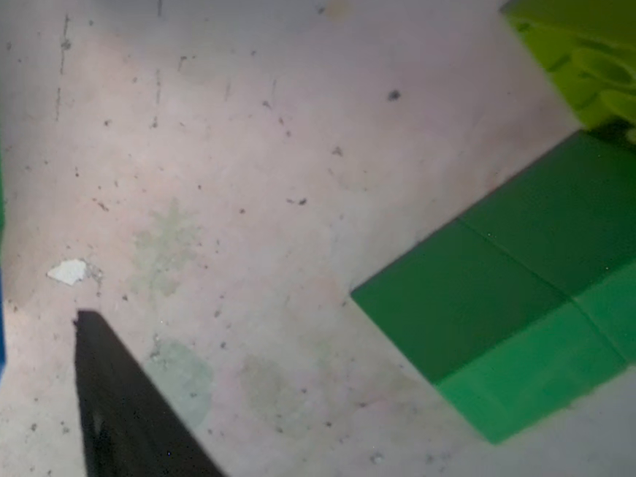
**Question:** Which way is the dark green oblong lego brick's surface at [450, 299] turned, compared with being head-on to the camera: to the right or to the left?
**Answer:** left

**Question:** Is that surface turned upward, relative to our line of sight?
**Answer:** yep

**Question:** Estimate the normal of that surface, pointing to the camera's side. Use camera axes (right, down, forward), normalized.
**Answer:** [-0.44, -0.49, -0.75]

